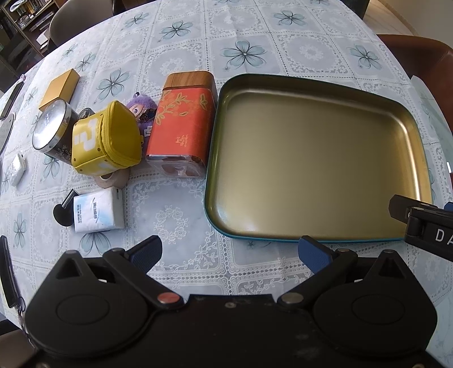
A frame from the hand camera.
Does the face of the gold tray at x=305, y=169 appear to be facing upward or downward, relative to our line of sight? Up
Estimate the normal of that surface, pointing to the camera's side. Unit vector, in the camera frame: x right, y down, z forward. [-0.10, -0.26, -0.96]
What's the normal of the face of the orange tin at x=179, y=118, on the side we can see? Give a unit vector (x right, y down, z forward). [-0.10, -0.26, -0.96]
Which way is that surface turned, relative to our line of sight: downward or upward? Up
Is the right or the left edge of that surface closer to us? Right
